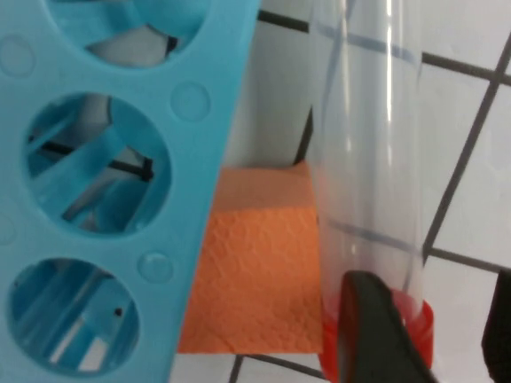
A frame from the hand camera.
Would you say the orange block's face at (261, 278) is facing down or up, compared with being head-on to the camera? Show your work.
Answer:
Normal (right, down, forward): x=-0.02, y=0.21, z=-0.98
Result: down
